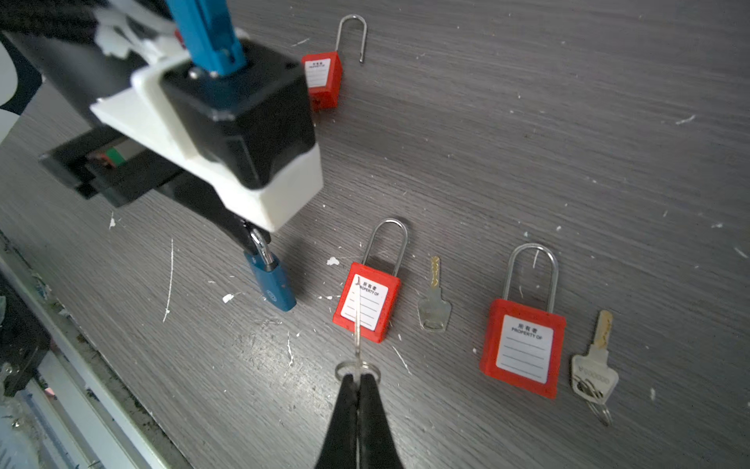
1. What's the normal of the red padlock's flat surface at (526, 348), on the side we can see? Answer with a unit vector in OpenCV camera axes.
(-0.20, -0.26, -0.94)
